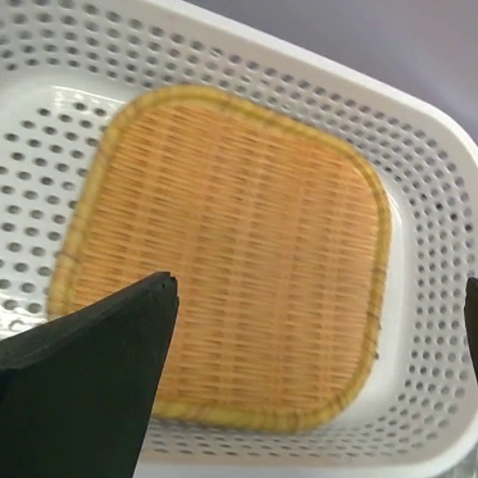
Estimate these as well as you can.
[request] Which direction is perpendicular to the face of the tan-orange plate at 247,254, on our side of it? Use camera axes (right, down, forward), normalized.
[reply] [0.29, -0.18, -0.94]
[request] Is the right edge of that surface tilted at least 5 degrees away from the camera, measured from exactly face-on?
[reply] Yes.
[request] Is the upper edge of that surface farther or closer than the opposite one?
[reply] Farther.
